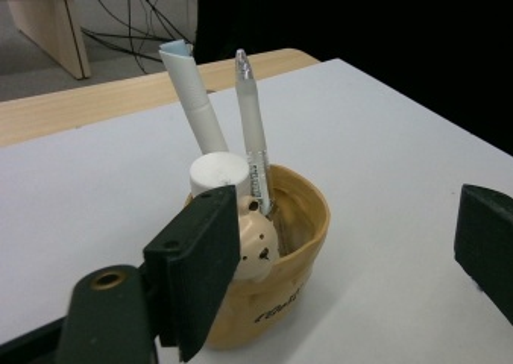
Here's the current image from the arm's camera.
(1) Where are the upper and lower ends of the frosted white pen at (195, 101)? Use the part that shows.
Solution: (172, 41) and (217, 154)
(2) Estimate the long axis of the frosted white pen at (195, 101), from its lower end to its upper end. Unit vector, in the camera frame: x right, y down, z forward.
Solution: (-0.31, -0.88, -0.36)
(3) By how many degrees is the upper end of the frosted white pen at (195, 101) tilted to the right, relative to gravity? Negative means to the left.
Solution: -23
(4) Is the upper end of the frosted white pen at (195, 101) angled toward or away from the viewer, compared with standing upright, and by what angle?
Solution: Away by 25 deg
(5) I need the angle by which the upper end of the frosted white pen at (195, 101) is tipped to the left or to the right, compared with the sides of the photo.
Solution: Left by 22 deg
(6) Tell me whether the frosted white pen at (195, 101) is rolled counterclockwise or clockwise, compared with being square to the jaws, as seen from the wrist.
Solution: CCW
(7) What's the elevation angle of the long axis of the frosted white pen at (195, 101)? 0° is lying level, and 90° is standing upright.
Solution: 58 deg
